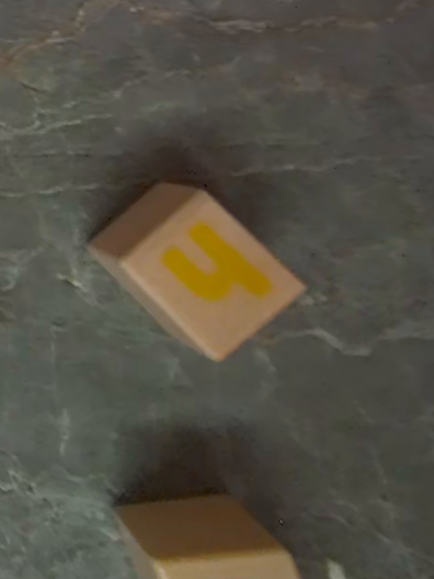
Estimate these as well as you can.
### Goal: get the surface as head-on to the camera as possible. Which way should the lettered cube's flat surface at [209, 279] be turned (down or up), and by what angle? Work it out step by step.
Normal (right, down, forward): (0.36, 0.13, -0.92)
Result: turn it 8° up

